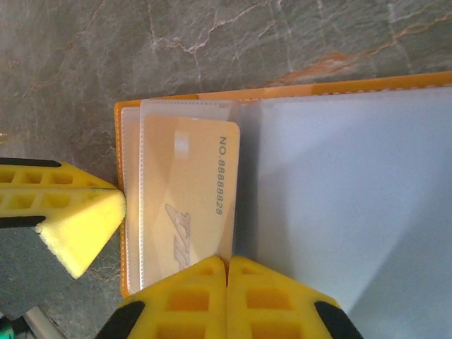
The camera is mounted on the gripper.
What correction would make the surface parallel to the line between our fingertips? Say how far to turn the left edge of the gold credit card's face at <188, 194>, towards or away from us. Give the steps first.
Normal (right, down, forward): (-0.69, 0.11, -0.71)
Line between the fingertips: (1.00, 0.00, -0.01)
Result: Turn it towards us by 43 deg
